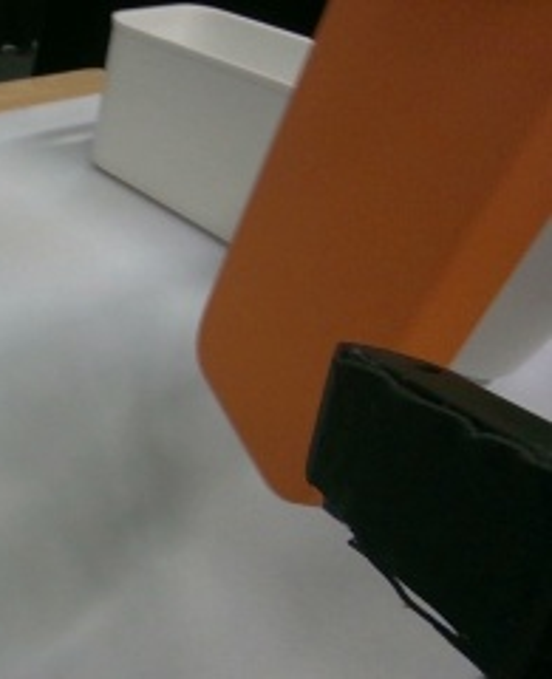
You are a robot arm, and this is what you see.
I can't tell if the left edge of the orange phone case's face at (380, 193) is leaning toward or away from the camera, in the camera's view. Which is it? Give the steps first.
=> Normal (right, down, forward): [-0.70, -0.05, -0.71]
Result: Away.
